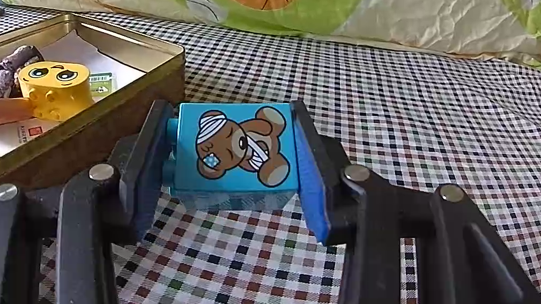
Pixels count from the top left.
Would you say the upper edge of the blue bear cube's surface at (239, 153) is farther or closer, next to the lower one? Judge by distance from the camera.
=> Farther
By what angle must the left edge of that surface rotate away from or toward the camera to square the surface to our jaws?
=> 0°
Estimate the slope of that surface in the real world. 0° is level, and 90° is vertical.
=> 28°
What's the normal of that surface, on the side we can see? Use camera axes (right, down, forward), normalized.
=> [0.11, -0.34, -0.93]
